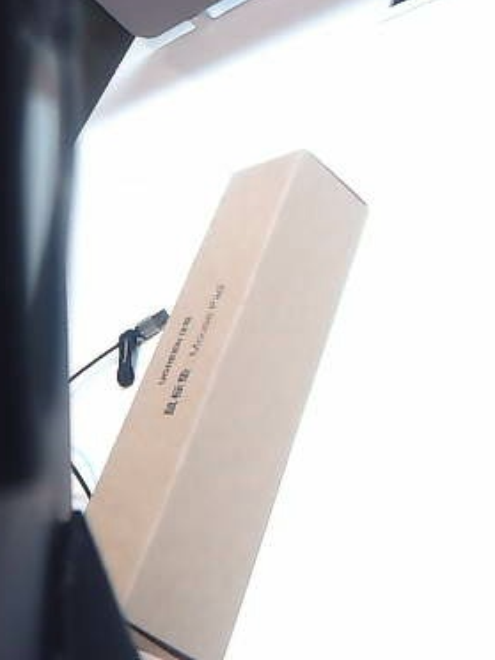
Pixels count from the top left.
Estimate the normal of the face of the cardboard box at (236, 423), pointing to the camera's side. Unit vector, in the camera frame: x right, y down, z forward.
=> x=0.67, y=-0.09, z=-0.73
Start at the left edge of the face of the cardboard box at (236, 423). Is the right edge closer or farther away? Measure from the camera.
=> Farther away.
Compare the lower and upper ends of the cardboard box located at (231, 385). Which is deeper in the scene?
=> The upper end.
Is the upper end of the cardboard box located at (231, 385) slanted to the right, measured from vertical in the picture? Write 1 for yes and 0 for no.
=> 1
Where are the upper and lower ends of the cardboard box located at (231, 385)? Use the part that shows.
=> (313, 155) and (144, 636)
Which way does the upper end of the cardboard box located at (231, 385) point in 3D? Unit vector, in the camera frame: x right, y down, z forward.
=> x=0.31, y=-0.86, z=0.41
